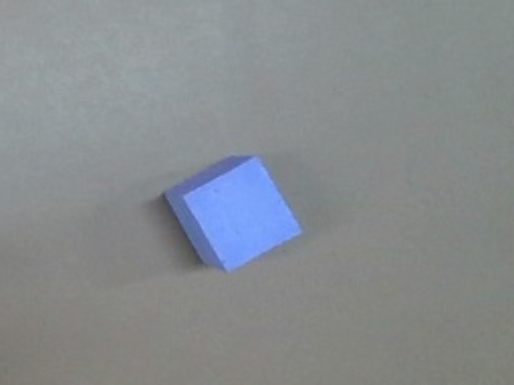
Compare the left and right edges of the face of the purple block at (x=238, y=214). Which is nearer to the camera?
Left
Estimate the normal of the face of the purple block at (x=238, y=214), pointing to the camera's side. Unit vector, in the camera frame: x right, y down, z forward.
(0.32, 0.01, -0.95)
